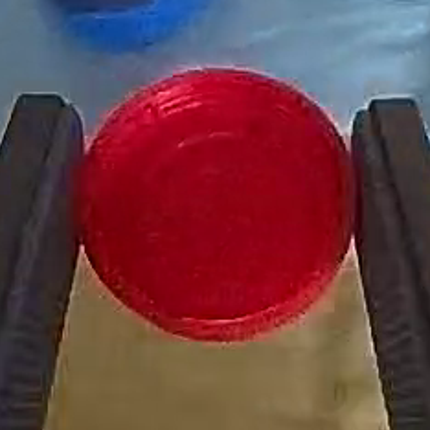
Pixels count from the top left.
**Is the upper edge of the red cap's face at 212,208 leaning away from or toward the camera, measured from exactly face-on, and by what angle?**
3° away from the camera

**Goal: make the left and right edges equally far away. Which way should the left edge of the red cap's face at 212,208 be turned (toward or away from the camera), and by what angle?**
turn it 10° toward the camera

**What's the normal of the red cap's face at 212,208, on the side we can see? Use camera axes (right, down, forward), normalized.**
(-0.17, -0.04, -0.98)

